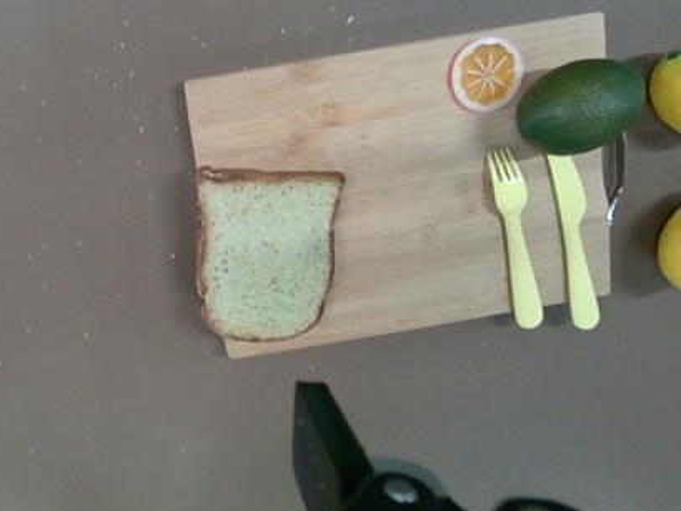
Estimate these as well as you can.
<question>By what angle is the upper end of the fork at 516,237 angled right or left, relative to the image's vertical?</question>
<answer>8° left</answer>
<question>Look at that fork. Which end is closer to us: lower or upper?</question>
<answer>the upper end</answer>
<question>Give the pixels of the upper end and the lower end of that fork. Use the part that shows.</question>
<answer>503,149 and 529,328</answer>
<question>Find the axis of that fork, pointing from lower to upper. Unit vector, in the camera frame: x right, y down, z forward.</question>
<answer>x=-0.18, y=-0.87, z=-0.45</answer>
